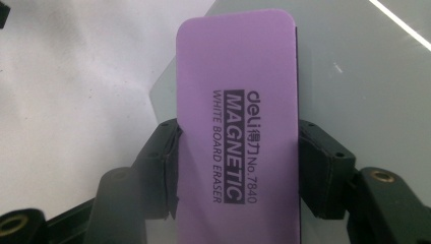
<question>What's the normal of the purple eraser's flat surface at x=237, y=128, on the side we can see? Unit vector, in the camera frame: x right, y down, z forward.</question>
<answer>(-0.22, 0.01, -0.98)</answer>
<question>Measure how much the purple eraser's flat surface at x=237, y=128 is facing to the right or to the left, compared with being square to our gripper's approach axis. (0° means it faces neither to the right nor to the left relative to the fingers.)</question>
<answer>To the left by 14 degrees</answer>
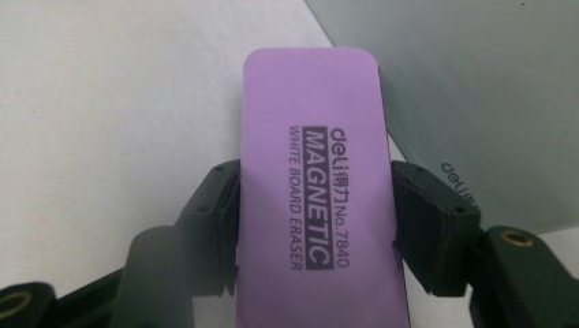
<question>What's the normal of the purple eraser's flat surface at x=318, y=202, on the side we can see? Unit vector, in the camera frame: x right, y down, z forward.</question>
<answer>(0.00, -0.29, -0.96)</answer>
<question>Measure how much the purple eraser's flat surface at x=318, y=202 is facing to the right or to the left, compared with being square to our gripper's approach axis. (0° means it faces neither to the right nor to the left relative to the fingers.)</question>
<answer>To the left by 1 degree</answer>
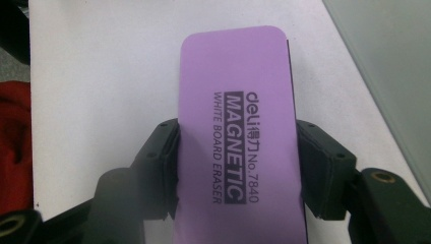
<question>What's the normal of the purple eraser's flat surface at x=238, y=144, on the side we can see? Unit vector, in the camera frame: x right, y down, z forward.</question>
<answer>(-0.17, -0.25, -0.95)</answer>
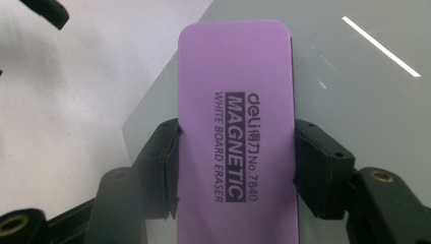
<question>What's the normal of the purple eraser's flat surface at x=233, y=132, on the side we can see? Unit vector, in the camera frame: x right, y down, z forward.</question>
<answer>(-0.10, -0.04, -0.99)</answer>
